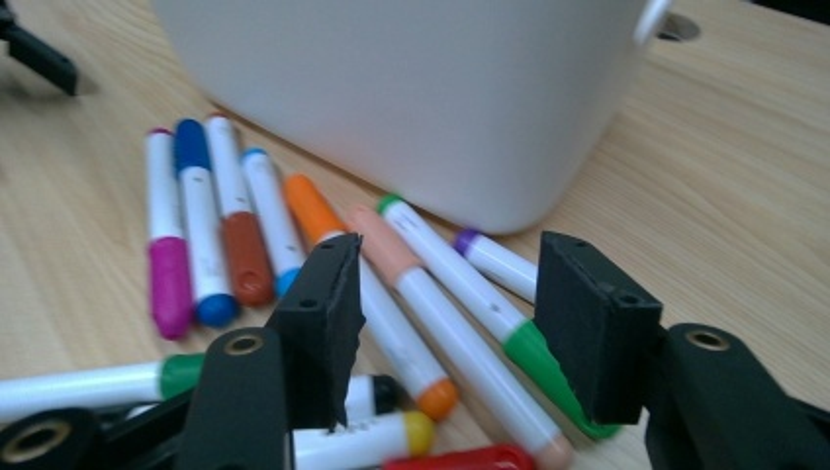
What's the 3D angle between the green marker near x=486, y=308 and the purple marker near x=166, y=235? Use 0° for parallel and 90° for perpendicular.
13°
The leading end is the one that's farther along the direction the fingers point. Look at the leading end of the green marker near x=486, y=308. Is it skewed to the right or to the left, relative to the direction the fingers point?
to the left
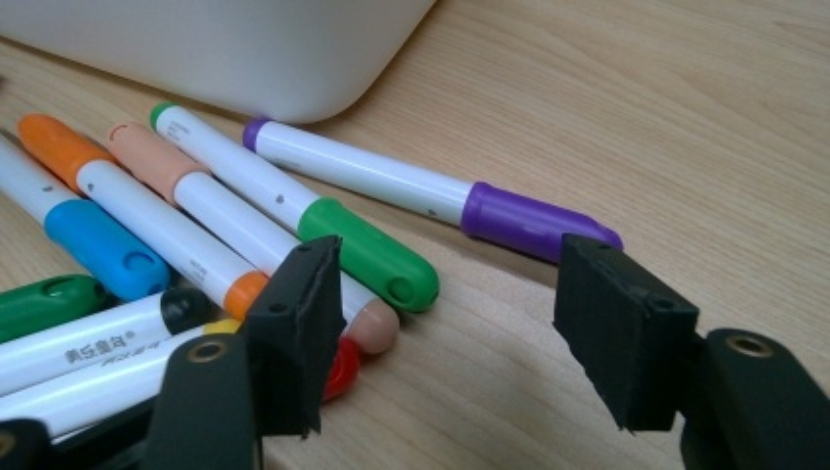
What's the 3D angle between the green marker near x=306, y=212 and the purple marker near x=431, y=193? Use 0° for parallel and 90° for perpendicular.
12°
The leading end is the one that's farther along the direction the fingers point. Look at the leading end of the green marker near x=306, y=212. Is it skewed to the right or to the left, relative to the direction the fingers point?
to the left
